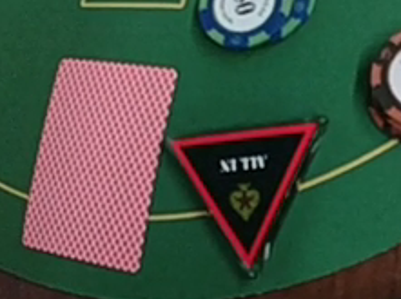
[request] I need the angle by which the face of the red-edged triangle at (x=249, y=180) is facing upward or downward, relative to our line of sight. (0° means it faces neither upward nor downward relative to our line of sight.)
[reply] 6° up.
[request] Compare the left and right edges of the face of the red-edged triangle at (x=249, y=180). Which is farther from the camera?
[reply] Left.
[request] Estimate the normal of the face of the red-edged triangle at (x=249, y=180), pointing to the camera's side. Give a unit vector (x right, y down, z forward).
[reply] x=-0.36, y=-0.16, z=-0.92
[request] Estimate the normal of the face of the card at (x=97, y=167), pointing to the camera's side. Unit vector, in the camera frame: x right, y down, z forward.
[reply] x=-0.36, y=-0.16, z=-0.92
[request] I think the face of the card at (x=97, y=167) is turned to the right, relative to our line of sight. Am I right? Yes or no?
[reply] No.
